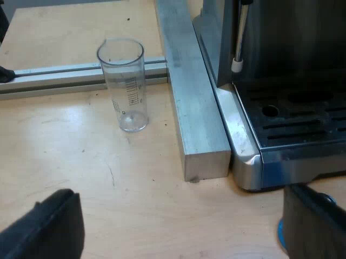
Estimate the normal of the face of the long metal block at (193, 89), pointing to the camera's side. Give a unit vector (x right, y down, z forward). x=-0.06, y=-0.68, z=-0.73
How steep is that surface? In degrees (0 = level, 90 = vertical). 2 degrees
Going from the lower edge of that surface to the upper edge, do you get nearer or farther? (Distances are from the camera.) farther
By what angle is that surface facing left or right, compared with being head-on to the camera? left by 1 degree
